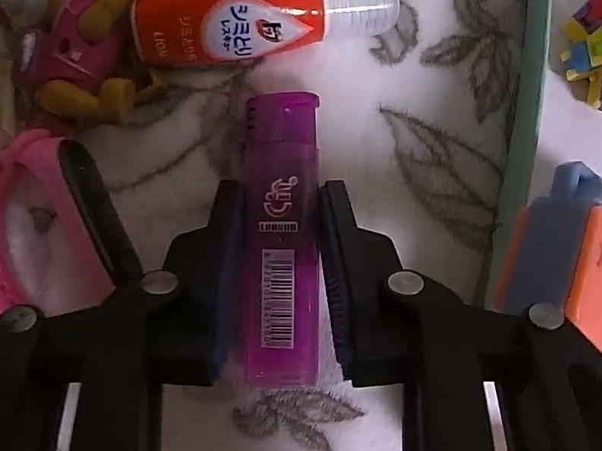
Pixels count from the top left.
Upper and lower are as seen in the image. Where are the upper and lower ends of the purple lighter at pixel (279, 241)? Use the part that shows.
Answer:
(280, 91) and (277, 388)
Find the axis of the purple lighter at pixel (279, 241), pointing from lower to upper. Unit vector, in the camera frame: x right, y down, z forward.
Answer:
[0.00, -1.00, -0.01]
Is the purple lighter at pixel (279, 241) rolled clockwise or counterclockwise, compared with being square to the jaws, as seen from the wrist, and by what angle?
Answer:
1 degree clockwise
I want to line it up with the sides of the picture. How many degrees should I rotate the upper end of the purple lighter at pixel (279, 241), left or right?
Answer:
Turn it 1 degree left
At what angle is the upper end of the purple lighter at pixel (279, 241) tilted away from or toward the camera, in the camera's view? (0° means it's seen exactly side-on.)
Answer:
3 degrees toward the camera
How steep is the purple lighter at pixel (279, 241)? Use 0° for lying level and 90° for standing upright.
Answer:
1 degree
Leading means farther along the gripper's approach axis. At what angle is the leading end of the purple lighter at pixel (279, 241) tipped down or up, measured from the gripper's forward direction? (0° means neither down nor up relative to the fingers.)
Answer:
57 degrees up
